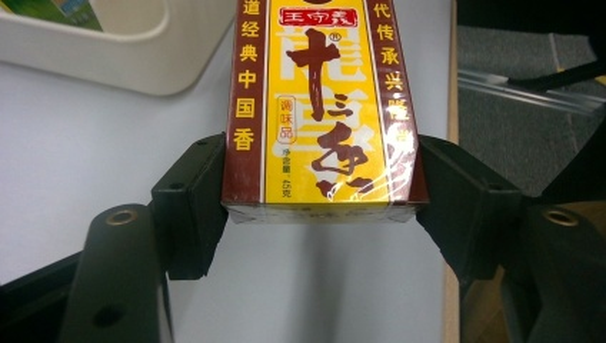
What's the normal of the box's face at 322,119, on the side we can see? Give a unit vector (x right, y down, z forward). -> (0.04, -0.36, -0.93)
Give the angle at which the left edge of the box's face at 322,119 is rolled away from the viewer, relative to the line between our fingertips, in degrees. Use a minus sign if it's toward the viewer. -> -2
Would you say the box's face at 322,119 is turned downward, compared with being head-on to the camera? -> no
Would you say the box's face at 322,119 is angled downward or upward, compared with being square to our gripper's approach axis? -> up
